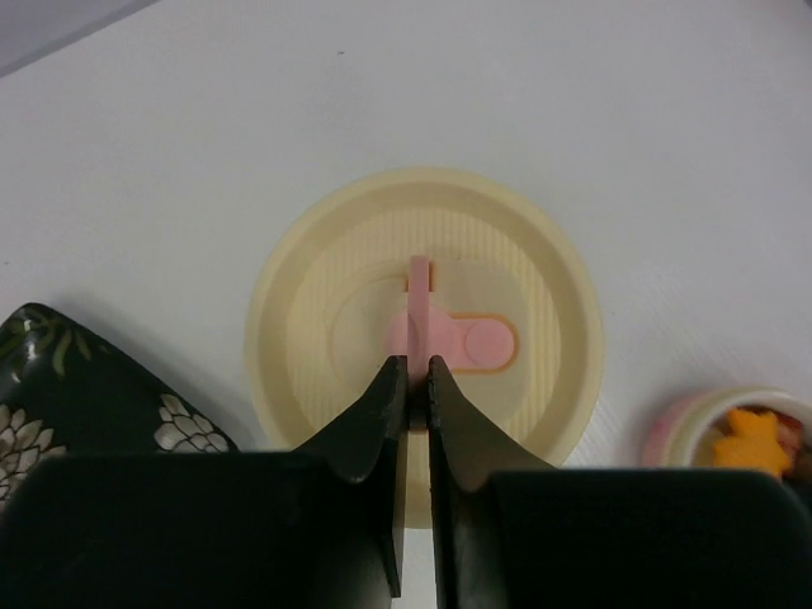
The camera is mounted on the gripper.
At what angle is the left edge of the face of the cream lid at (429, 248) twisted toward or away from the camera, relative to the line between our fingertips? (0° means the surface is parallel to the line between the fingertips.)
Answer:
5 deg away.
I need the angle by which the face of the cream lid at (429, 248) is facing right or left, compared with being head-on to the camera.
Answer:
5 deg left.
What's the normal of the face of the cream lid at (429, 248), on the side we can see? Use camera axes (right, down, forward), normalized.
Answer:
(-0.13, -0.05, -0.99)
